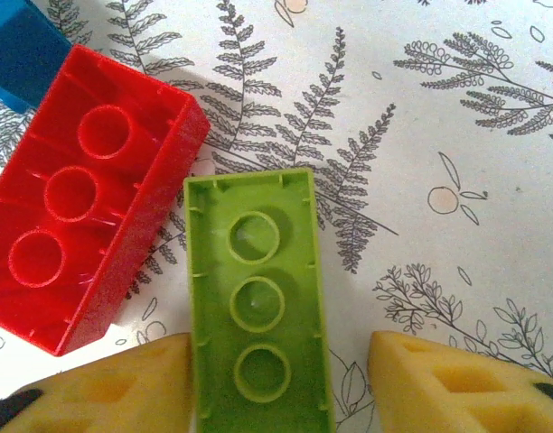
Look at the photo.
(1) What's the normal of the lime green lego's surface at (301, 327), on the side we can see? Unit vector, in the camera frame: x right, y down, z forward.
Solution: x=-0.05, y=-0.09, z=-0.99
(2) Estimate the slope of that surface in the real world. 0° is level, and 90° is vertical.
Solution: 2 degrees
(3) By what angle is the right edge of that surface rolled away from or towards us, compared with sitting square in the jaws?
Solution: 2 degrees towards us
